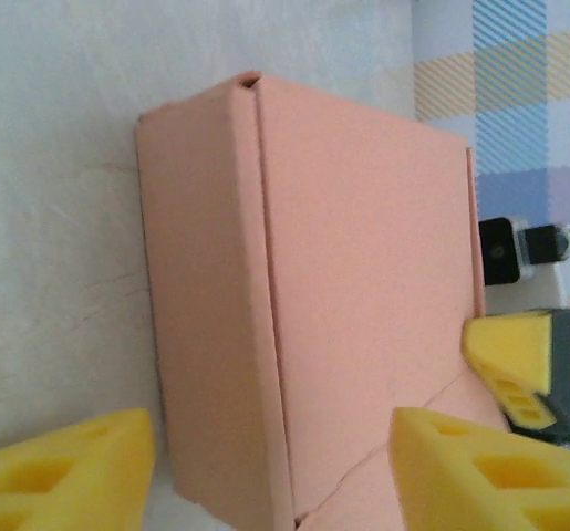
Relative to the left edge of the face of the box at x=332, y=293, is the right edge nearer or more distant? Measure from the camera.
more distant
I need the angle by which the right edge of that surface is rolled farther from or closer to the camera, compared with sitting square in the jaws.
48 degrees farther
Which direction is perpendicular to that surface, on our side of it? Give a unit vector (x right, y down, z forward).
(0.77, 0.00, -0.64)
